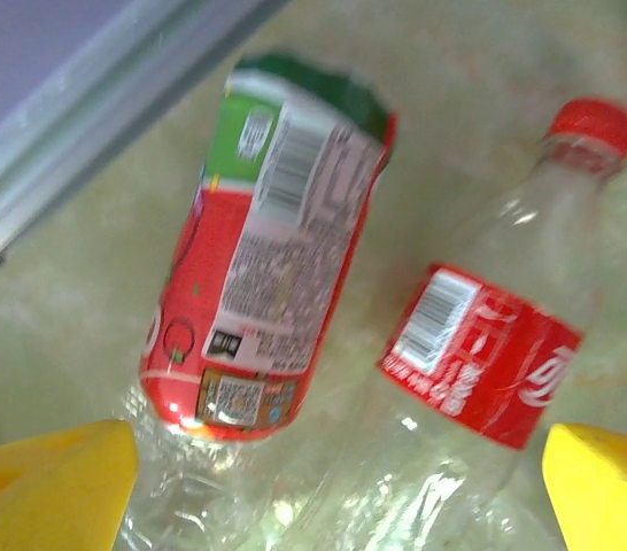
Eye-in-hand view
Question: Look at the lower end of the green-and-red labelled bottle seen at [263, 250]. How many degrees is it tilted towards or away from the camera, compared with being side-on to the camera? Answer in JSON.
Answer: {"direction": "away", "degrees": 4}

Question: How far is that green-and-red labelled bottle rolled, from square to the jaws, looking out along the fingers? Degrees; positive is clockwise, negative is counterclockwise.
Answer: 20

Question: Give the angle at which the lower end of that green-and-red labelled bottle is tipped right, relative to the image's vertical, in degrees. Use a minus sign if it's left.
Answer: -18

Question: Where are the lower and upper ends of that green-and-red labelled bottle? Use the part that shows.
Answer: [204, 435] and [323, 65]

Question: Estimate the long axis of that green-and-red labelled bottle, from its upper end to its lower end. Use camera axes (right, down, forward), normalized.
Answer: [-0.31, 0.95, 0.08]

